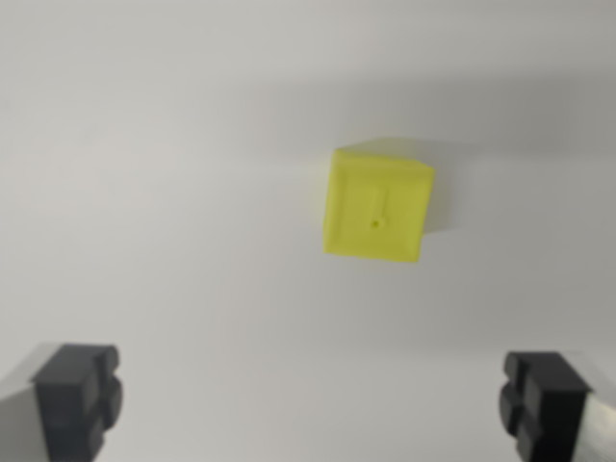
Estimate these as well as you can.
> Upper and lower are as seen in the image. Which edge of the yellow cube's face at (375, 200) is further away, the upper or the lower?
the lower edge
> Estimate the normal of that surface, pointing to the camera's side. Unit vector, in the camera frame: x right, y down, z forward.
x=0.04, y=0.23, z=-0.97
